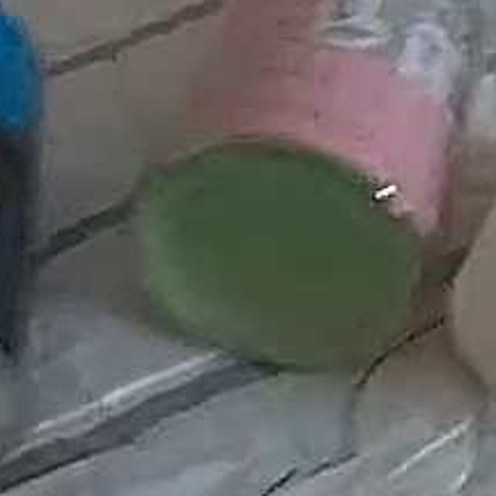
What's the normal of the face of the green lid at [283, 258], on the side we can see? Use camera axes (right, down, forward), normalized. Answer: (-0.21, 0.63, -0.74)
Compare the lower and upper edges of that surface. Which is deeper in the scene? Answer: Lower.
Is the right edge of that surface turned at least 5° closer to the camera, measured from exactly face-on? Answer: Yes.
